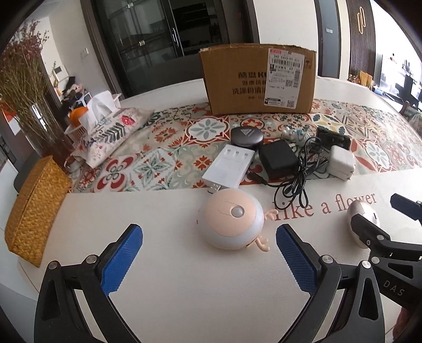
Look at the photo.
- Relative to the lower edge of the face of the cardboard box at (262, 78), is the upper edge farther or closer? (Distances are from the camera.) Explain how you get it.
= Normal (right, down, forward): [-0.11, 0.74, -0.66]
Result: Closer.
